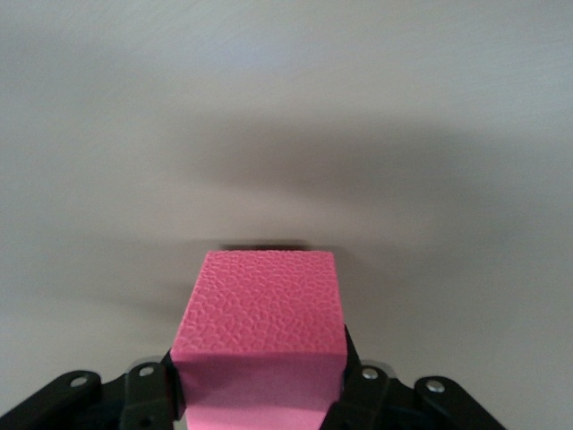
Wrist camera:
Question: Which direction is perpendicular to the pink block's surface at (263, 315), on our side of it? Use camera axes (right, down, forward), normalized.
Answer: (0.00, -0.87, -0.49)

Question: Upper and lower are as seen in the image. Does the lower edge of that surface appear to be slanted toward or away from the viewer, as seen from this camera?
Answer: toward

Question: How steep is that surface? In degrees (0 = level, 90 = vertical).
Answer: 82 degrees

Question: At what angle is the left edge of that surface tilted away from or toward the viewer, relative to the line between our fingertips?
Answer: toward by 1 degree

